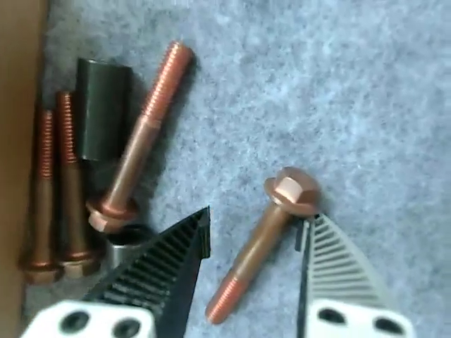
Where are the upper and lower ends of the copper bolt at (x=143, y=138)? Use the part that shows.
(x=180, y=43) and (x=104, y=233)
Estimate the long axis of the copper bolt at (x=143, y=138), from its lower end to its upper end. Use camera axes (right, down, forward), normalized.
[0.42, -0.87, -0.25]
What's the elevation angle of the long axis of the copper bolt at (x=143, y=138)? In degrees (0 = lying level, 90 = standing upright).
5 deg.
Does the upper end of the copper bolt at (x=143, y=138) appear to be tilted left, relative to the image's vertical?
No.
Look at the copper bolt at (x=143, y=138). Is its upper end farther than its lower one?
No.
